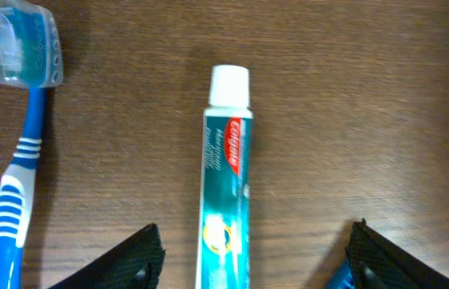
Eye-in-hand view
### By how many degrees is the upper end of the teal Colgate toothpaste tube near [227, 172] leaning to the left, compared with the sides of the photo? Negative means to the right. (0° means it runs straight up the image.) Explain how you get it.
Ends: upper [233, 65]; lower [220, 288]
Result: -3

